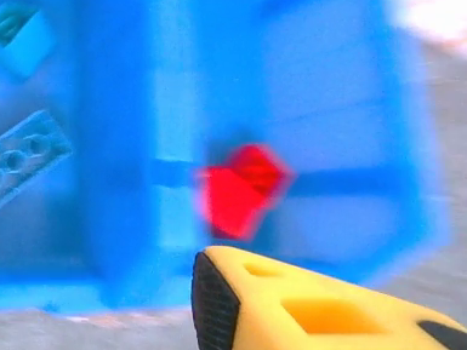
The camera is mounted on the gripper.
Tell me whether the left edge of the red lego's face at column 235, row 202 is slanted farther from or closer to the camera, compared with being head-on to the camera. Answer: Closer to the camera
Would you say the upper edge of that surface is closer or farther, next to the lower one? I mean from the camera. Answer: Farther
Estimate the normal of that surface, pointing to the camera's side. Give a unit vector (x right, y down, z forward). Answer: x=0.57, y=-0.17, z=-0.80
